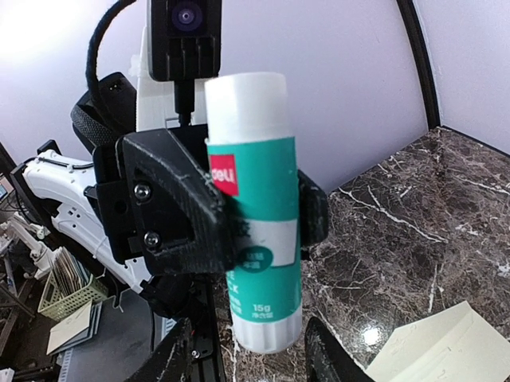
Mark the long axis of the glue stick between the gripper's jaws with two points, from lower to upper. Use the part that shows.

(274,352) and (246,73)

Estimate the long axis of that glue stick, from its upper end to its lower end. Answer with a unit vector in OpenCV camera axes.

x=0.10, y=0.97, z=0.21

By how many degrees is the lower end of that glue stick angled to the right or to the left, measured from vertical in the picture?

6 deg right

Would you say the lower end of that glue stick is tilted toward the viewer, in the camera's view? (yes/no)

no

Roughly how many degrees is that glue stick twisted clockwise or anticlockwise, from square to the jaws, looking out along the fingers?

6 deg anticlockwise

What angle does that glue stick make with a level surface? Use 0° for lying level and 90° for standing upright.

62 deg

